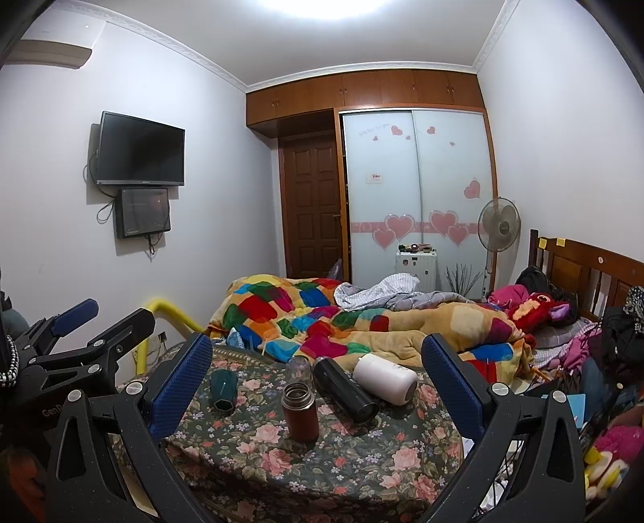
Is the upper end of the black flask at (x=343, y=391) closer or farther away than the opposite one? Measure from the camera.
Farther away
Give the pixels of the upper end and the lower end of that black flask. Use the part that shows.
(x=315, y=362) and (x=371, y=420)
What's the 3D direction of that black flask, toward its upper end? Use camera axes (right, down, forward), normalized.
(-0.45, -0.14, 0.88)
